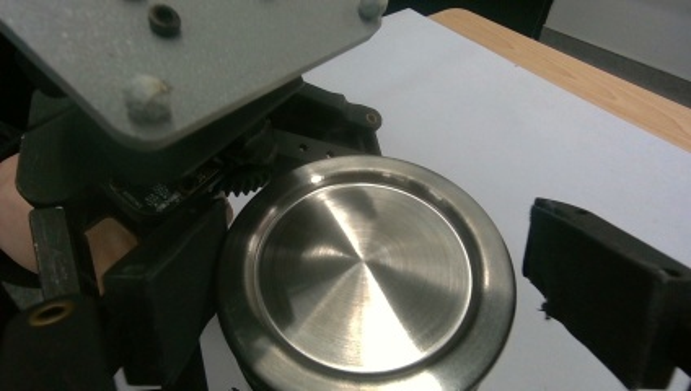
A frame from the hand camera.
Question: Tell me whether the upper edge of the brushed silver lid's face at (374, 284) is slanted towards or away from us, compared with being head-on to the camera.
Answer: away from us

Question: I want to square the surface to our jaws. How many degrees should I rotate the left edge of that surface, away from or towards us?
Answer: turn it 2° away from us

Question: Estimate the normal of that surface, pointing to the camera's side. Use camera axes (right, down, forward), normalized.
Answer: (0.05, -0.51, -0.86)

